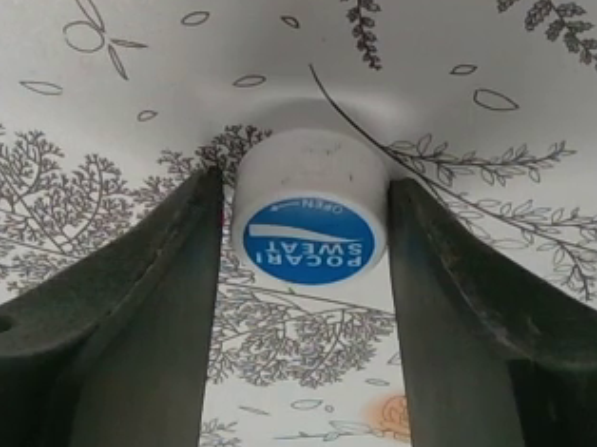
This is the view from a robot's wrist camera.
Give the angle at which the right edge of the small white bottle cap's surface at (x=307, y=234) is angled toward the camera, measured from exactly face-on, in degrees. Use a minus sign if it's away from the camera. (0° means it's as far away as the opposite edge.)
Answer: 4
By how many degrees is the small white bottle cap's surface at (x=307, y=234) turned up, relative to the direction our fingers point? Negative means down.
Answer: 15
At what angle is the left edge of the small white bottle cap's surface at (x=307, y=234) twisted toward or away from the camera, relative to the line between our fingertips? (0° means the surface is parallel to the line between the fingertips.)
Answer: away from the camera by 3°
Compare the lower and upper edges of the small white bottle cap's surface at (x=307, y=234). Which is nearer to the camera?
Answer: the upper edge
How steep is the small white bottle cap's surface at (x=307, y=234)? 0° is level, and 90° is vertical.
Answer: 4°
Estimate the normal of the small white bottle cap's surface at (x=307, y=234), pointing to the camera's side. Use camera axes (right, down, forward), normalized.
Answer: x=-0.06, y=0.70, z=-0.71
